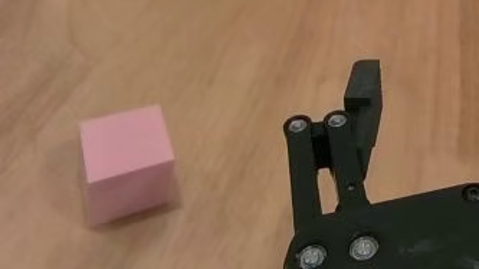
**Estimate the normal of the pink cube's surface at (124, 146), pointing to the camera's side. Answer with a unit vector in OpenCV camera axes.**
(0.09, -0.62, -0.78)

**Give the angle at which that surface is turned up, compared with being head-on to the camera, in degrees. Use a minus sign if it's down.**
38

